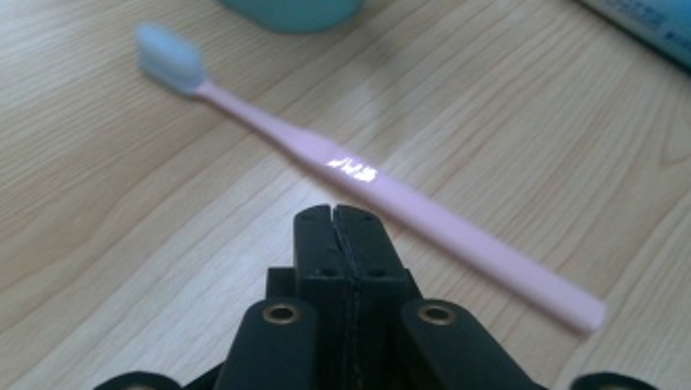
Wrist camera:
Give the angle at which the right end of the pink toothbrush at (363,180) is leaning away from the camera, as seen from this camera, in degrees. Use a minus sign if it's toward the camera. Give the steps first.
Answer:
Ends: right (602,322); left (131,44)
Axis, left to right (right, down, forward): x=0.85, y=0.51, z=-0.10
Result: -6
